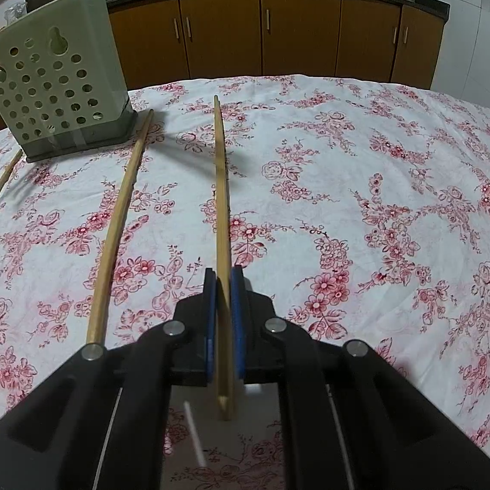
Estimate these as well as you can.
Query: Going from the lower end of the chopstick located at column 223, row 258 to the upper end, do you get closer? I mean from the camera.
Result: Nope
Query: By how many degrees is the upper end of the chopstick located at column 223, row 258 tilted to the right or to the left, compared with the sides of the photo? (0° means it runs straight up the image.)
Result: 1° to the left
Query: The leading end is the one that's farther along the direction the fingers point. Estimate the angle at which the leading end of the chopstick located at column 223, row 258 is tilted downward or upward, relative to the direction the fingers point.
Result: 34° upward
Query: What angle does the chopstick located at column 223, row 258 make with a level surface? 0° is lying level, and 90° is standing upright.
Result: 1°
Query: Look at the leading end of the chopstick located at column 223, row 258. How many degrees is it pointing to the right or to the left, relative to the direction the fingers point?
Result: 1° to the left
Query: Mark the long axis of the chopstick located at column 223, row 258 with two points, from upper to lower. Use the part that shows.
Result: column 219, row 95 and column 227, row 419
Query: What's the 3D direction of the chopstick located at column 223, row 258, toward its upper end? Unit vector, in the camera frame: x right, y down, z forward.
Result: x=-0.07, y=-0.83, z=0.56
